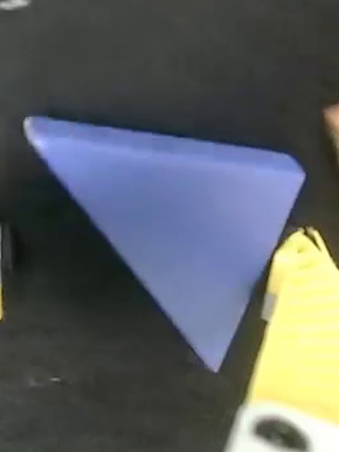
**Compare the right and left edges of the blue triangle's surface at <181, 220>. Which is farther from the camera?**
Right.

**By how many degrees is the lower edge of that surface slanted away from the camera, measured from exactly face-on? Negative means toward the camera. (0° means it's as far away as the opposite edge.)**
35

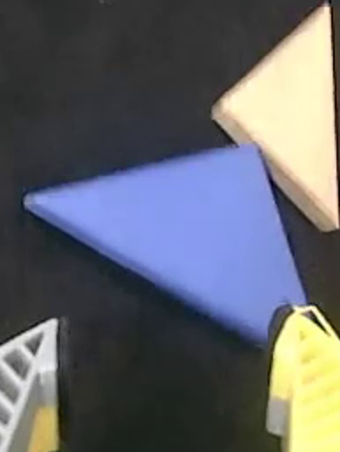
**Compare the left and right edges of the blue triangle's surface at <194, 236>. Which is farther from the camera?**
Right.

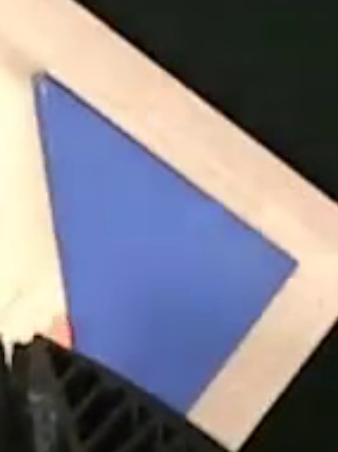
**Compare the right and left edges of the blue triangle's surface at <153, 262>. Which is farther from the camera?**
Right.

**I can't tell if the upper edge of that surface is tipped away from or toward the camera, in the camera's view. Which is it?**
Toward.

